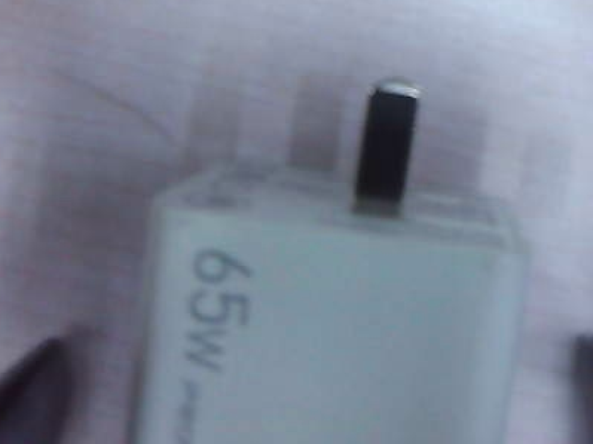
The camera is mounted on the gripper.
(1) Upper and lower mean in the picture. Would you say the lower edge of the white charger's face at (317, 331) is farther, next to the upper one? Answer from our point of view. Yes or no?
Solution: Yes
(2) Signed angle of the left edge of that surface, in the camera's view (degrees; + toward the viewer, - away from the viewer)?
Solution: -6
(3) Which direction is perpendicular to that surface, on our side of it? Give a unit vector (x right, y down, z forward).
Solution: x=-0.14, y=0.24, z=-0.96
